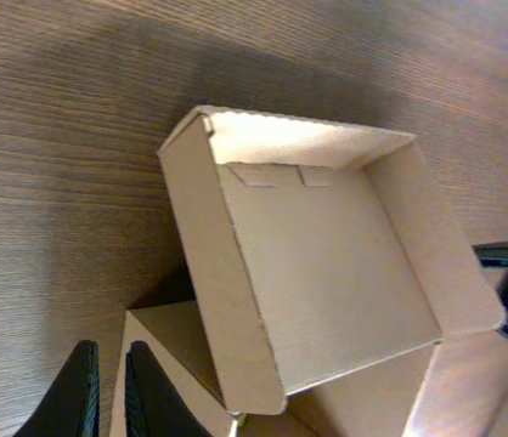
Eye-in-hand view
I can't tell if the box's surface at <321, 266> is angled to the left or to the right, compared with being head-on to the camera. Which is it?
right
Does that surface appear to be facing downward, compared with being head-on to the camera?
no
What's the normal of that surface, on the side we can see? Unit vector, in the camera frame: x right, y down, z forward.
x=0.67, y=-0.43, z=-0.61
